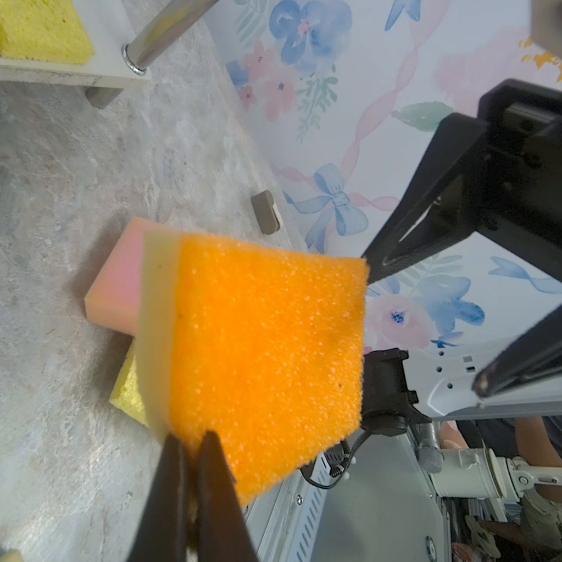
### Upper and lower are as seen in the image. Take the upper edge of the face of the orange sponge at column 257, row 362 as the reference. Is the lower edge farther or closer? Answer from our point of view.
Farther

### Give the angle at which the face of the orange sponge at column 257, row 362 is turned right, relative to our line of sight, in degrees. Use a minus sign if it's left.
51

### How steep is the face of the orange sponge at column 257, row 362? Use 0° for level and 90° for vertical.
22 degrees

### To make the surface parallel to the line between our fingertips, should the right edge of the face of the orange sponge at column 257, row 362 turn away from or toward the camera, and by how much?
Turn it 39 degrees toward the camera

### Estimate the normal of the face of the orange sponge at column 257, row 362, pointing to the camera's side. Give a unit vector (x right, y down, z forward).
x=0.80, y=0.07, z=-0.59

